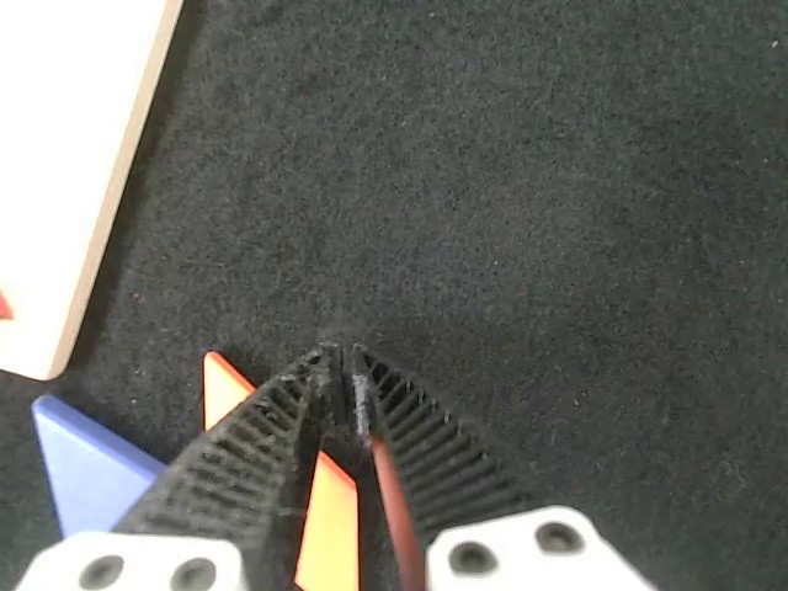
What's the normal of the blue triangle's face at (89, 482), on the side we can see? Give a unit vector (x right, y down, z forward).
(0.16, 0.04, -0.99)
